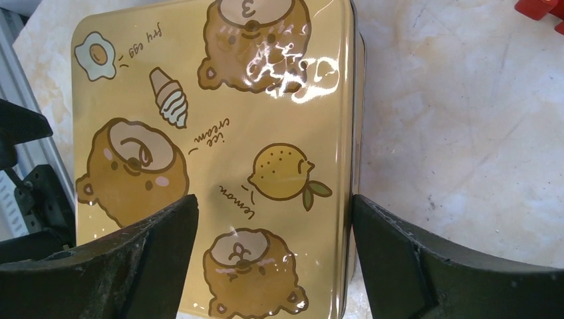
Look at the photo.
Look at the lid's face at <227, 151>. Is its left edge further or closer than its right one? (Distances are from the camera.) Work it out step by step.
Normal (right, down, forward): [-0.34, 0.08, -0.94]
Result: Further
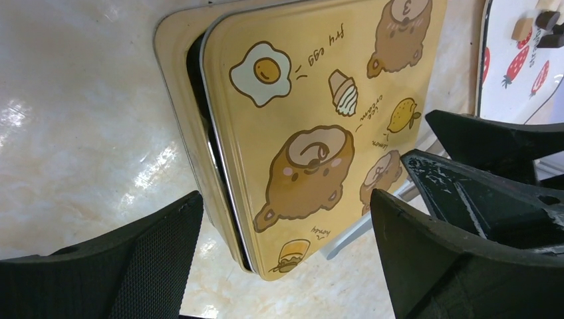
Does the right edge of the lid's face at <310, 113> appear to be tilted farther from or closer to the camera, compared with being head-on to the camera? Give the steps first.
Normal (right, down, forward): [0.57, 0.43, -0.71]
Result: Farther
